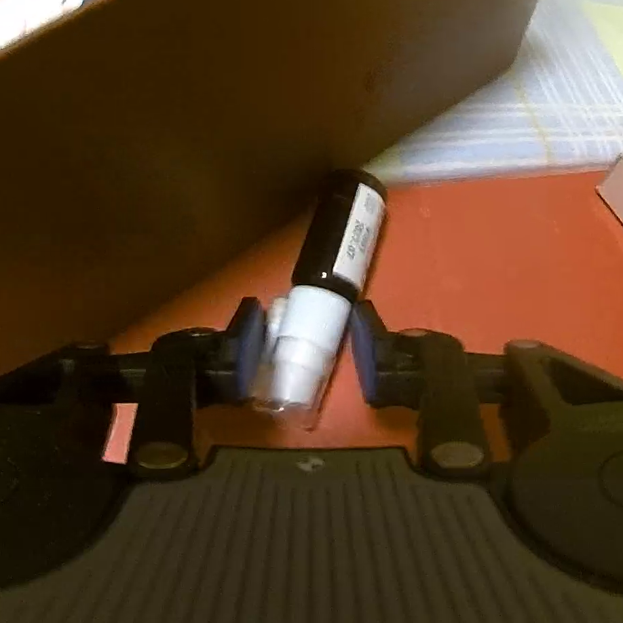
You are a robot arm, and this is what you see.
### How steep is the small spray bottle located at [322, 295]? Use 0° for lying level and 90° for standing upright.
1°

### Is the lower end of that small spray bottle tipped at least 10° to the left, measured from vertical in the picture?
yes

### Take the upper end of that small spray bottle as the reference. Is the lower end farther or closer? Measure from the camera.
closer

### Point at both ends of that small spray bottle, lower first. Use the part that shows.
[278, 417] and [364, 171]

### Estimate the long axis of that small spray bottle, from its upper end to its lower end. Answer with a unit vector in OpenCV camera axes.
[-0.31, 0.88, -0.35]

